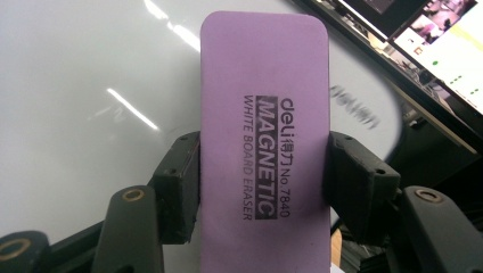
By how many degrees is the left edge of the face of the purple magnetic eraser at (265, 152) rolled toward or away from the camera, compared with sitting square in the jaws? toward the camera by 2°
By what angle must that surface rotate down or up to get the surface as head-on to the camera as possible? turn it up by 6°
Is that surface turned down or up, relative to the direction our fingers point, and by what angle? up by 16°
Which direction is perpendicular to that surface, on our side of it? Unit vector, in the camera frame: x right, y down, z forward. x=0.04, y=0.04, z=-1.00
